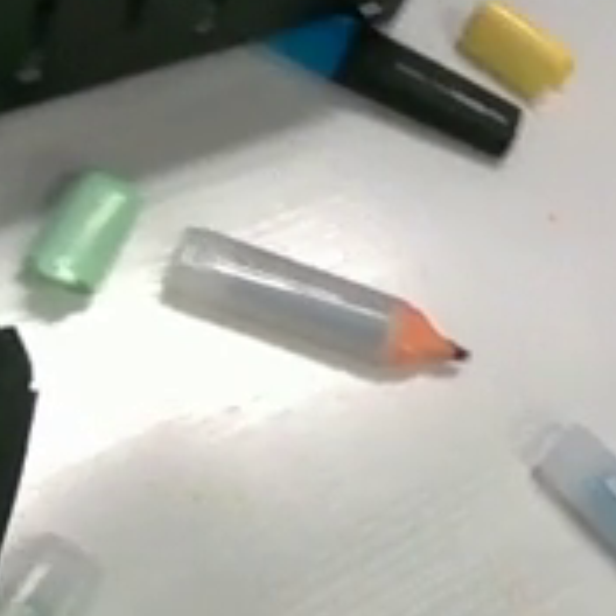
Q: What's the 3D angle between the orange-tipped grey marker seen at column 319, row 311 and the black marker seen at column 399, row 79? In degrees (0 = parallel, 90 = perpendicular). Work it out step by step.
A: Ends: right column 465, row 360; left column 171, row 261
Axis, left to right (right, down, forward): [0.94, 0.32, 0.10]
Other ends: right column 515, row 136; left column 281, row 21
Other axis, left to right: [0.90, 0.41, 0.14]
Result: 6 deg
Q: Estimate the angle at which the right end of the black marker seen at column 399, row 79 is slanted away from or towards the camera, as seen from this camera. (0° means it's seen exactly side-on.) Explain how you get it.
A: Ends: right column 515, row 136; left column 281, row 21
Axis, left to right (right, down, forward): [0.90, 0.41, 0.14]
Result: 7 deg away
